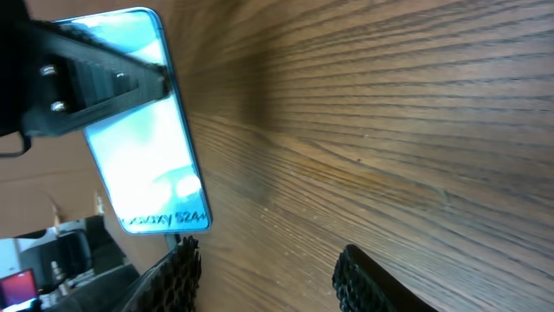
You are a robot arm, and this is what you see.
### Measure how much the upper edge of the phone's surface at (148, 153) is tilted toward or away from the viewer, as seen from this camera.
Toward by 26°.

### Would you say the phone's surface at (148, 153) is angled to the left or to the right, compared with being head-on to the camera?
Left.

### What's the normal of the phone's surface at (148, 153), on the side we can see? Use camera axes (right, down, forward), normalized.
x=-0.09, y=0.39, z=-0.92

